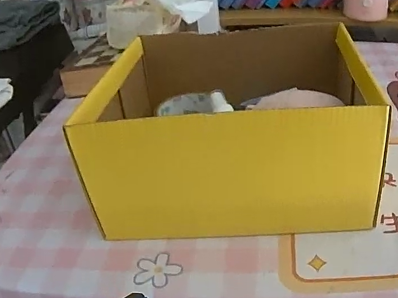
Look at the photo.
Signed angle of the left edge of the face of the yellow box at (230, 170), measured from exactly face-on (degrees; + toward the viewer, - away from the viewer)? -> -4
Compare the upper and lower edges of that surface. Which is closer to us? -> upper
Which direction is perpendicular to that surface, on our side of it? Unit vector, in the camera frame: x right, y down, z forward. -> (-0.12, 0.55, -0.83)
